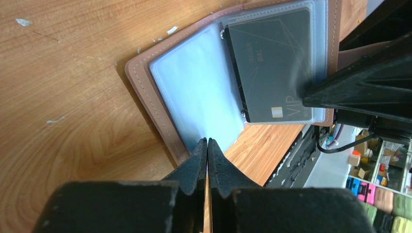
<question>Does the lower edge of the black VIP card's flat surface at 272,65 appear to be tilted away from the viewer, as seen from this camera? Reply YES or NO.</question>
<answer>YES</answer>
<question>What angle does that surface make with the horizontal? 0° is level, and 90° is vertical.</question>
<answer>70°</answer>
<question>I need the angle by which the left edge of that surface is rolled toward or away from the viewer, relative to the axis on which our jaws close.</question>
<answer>away by 20°</answer>
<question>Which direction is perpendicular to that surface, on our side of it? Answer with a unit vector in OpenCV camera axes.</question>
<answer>x=-0.35, y=0.60, z=-0.71</answer>
